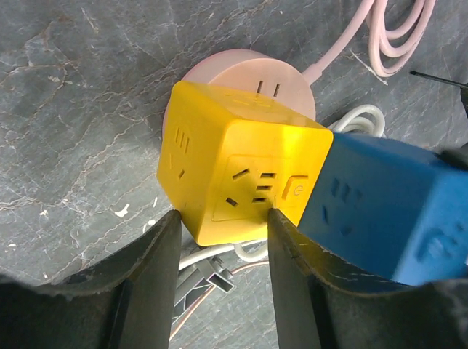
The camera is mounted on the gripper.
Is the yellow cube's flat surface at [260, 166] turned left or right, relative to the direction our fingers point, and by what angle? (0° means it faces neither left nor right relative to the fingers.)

right by 31°

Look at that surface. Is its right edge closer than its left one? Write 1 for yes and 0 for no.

0

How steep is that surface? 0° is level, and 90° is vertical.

2°

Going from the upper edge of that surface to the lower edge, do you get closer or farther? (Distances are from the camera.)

farther

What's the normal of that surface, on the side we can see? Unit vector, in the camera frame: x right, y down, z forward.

(0.51, 0.42, -0.76)

